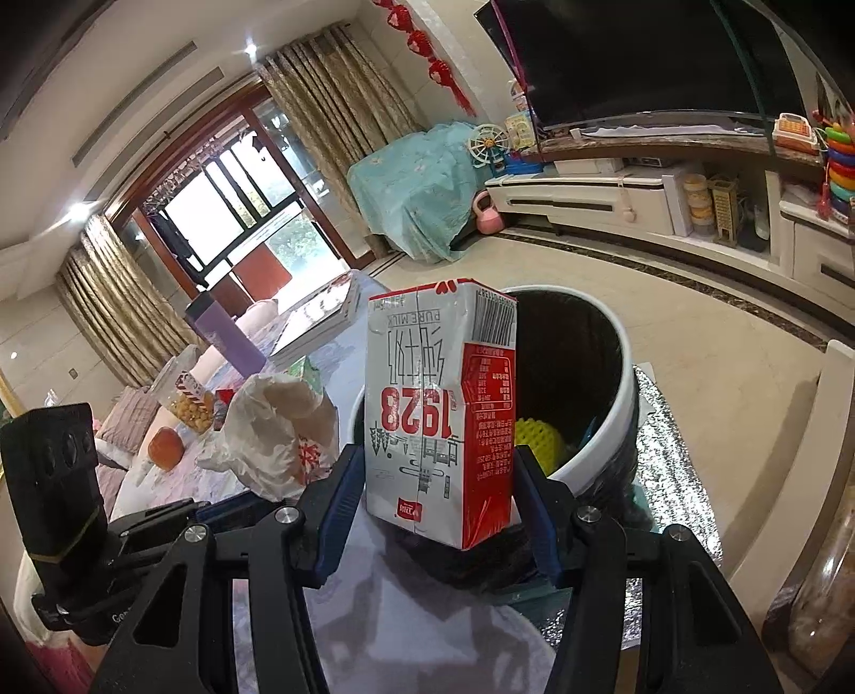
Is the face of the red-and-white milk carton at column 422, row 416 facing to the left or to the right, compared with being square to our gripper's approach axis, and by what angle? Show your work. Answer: Normal (right, down, forward): [-0.59, -0.18, -0.79]
Fingers: [0.02, -0.19, 0.98]
Result: 37° to the left.
